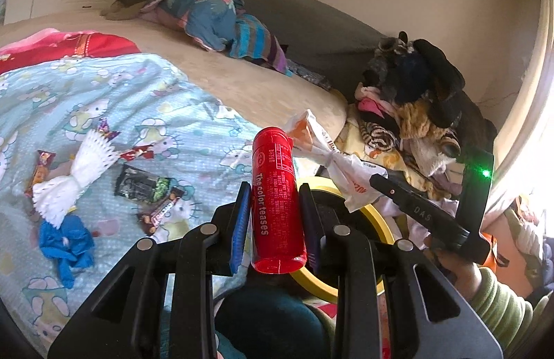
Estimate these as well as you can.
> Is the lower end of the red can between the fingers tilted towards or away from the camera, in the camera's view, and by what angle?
Towards the camera by 32°
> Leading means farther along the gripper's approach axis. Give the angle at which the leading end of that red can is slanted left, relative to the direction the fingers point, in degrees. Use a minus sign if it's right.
5
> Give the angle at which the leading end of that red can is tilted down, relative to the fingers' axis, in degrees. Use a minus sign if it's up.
-29
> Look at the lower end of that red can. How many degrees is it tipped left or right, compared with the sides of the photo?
Right by 5°
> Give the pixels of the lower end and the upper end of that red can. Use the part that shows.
(283, 273) and (269, 127)
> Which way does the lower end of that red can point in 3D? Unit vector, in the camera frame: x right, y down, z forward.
(0.09, 0.83, -0.56)
